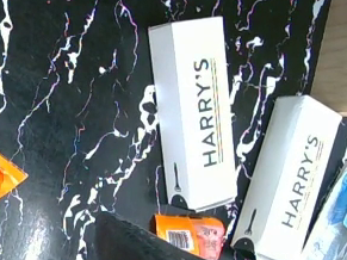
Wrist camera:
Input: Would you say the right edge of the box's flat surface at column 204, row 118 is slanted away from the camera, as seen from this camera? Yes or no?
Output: Yes.
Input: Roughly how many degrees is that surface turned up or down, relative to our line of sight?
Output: 0°.
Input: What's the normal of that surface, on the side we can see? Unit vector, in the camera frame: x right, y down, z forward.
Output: [0.68, 0.02, -0.73]
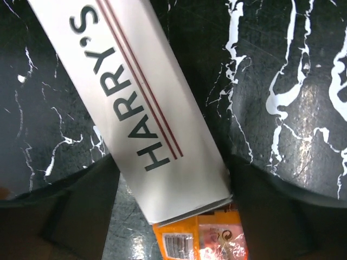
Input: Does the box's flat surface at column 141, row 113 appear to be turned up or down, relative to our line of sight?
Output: Down.
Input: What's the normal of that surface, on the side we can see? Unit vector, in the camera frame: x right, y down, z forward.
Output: [-0.10, 0.22, -0.97]
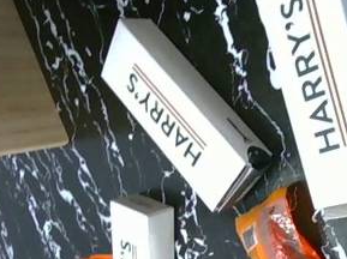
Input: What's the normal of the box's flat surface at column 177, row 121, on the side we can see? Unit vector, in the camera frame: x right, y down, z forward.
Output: [-0.73, 0.14, -0.67]
